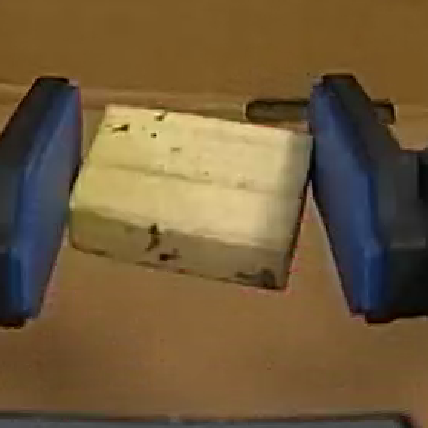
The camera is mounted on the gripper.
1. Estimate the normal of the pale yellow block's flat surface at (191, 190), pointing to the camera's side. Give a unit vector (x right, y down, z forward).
x=0.02, y=-0.59, z=-0.81
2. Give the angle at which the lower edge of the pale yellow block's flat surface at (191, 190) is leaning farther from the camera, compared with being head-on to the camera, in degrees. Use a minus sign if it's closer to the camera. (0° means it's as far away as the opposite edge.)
-37
